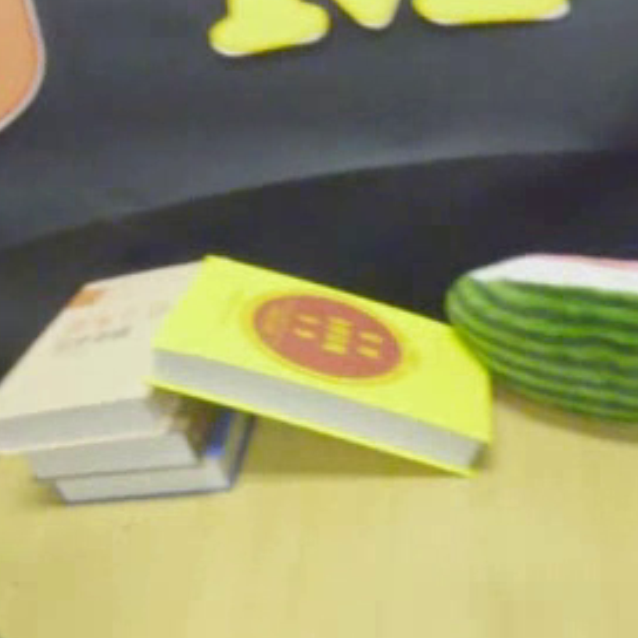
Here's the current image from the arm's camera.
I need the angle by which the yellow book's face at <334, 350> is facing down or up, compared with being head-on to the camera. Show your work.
Normal (right, down, forward): [0.25, -0.83, -0.50]
Result: up by 56°
